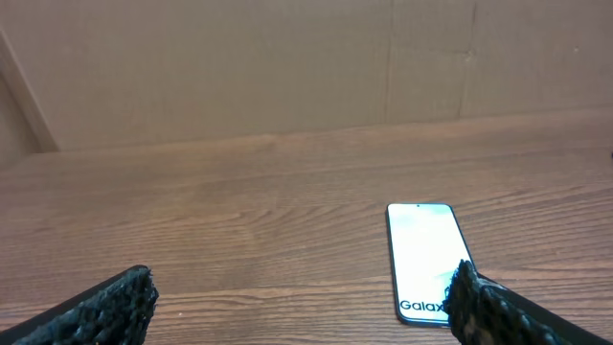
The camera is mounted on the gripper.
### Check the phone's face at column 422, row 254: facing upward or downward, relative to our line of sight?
upward

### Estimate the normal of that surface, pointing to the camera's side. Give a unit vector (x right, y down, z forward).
[-0.07, -0.84, -0.54]

